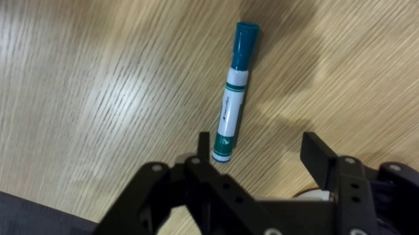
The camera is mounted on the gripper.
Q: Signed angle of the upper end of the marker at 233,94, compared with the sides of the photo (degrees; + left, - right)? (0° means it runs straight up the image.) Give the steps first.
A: Ends: upper 247,22; lower 220,162
Result: -11
